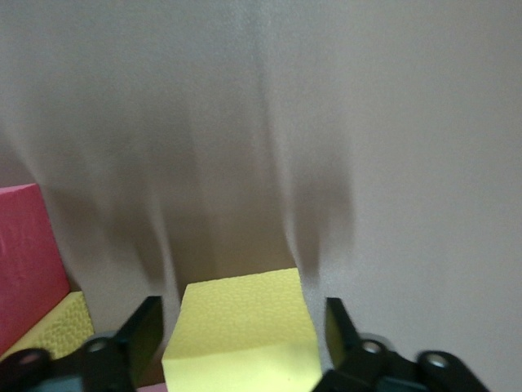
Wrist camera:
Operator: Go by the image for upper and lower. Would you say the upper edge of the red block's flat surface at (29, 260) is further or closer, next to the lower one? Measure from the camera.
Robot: further
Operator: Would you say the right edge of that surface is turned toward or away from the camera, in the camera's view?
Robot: away
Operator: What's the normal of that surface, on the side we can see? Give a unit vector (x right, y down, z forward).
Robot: x=0.99, y=-0.14, z=-0.02
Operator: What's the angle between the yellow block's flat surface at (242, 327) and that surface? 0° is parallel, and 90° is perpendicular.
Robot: 89°
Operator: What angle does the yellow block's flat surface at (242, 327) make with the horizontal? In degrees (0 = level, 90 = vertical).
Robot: 90°
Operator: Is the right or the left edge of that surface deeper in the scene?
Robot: left
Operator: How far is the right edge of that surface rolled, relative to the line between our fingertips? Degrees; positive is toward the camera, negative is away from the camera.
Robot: 6
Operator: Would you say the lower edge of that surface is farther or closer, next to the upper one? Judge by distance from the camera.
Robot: closer
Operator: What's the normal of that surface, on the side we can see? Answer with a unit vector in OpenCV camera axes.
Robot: x=-0.12, y=-0.97, z=-0.22
